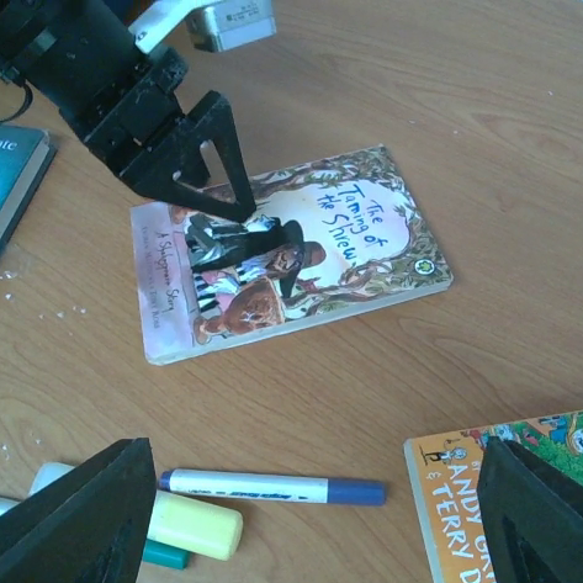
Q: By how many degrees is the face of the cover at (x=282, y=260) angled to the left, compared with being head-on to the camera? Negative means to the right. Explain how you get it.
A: Normal (right, down, forward): (-0.05, -0.52, -0.85)
Result: 5
